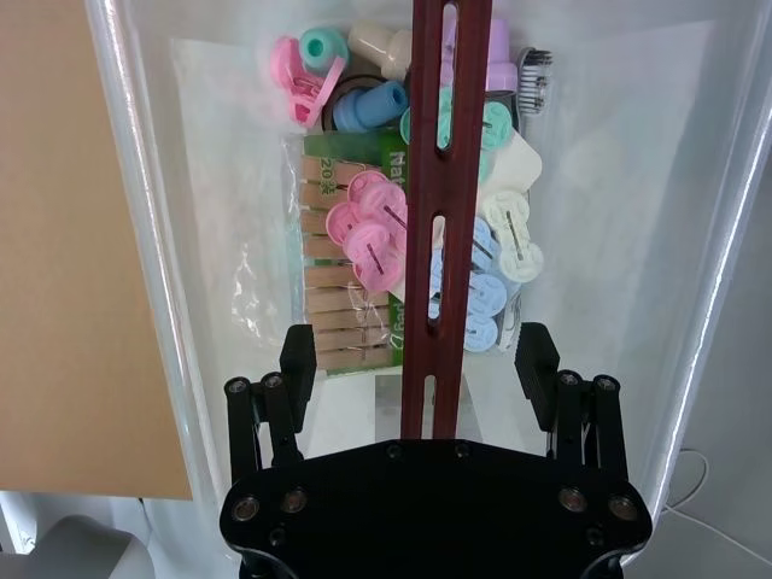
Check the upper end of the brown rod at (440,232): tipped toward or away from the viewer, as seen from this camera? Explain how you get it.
Ends: upper (453,0); lower (428,440)
Axis, lower to upper (right, down, forward): (0.02, -0.94, -0.35)
Result: toward the viewer
